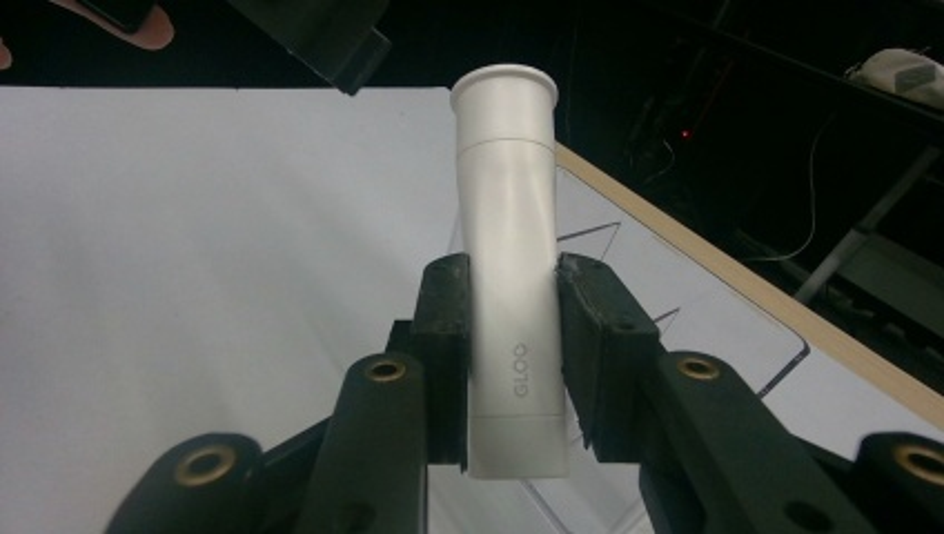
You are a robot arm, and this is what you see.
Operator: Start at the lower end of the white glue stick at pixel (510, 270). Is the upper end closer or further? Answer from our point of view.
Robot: Further
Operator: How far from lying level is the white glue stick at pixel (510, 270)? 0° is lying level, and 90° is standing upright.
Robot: 33 degrees
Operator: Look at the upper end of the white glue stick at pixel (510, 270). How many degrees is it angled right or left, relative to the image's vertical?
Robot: Left by 3 degrees
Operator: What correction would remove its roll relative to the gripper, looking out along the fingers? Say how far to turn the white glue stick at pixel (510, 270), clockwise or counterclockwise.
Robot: Turn it clockwise by 2 degrees
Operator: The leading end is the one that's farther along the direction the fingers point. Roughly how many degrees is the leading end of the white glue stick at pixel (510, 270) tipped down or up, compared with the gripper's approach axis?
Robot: Up by 54 degrees
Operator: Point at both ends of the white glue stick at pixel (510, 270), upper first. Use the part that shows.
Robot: (500, 65) and (521, 477)
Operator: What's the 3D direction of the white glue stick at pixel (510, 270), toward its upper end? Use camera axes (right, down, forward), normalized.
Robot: x=-0.02, y=-0.95, z=0.30
